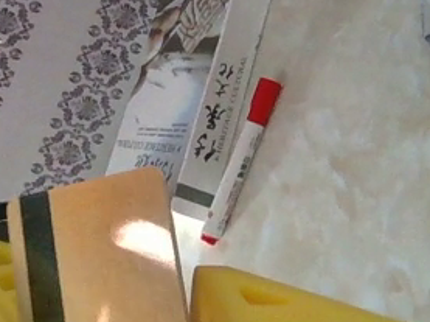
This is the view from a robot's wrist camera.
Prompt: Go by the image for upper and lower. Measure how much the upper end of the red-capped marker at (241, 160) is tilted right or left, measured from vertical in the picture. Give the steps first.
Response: Ends: upper (273, 78); lower (207, 243)
Result: Right by 22 deg.

